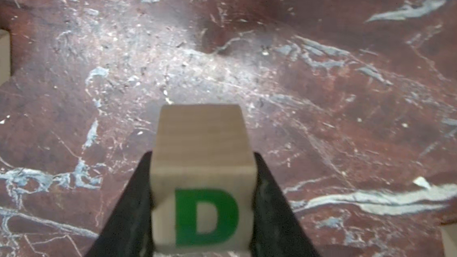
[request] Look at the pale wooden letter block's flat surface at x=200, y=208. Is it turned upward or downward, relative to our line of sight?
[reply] downward
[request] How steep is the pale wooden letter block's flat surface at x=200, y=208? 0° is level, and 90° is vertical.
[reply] 10°
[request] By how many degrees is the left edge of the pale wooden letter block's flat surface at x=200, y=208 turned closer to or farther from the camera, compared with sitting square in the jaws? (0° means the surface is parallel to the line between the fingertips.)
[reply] closer to the camera by 2°
